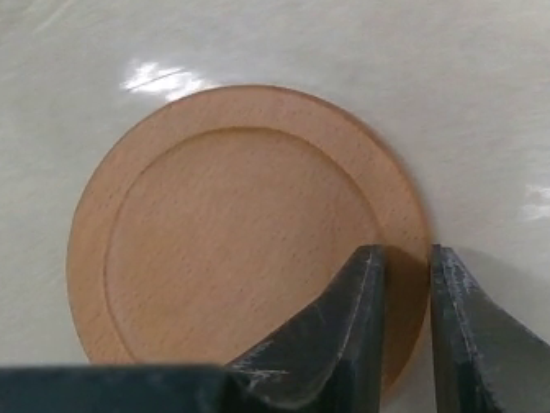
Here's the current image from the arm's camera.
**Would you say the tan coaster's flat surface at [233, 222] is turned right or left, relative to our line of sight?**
left

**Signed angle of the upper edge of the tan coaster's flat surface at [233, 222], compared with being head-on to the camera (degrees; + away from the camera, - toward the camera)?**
-3

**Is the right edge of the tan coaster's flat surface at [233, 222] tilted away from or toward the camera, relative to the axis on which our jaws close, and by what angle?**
3° toward

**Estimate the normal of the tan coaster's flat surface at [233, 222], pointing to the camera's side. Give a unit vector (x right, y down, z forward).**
[-0.27, 0.03, -0.96]

